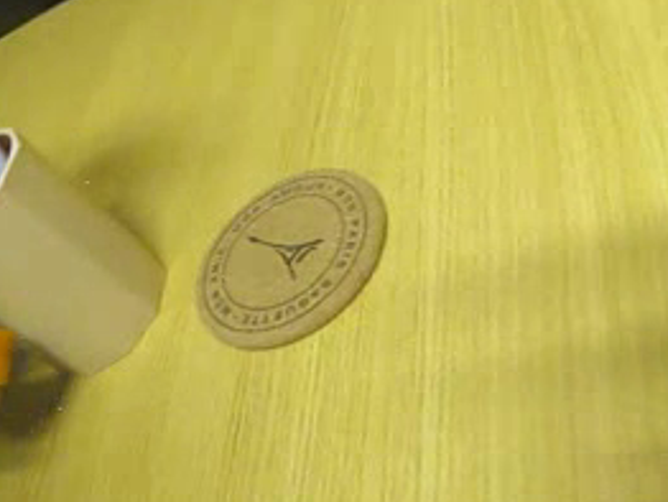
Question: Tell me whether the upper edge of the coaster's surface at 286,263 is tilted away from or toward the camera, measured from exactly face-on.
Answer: away

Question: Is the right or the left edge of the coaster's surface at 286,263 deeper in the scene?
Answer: left

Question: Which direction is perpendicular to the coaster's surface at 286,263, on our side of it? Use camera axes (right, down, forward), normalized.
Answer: x=-0.55, y=-0.55, z=-0.63

